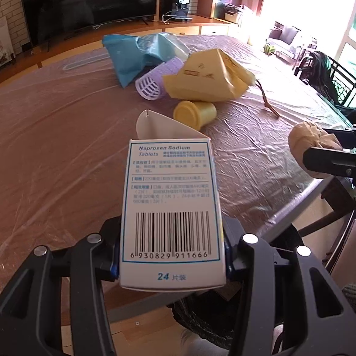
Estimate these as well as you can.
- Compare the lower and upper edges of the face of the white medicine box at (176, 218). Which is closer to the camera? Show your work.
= Normal (right, down, forward): x=0.04, y=-0.42, z=-0.91
Result: lower
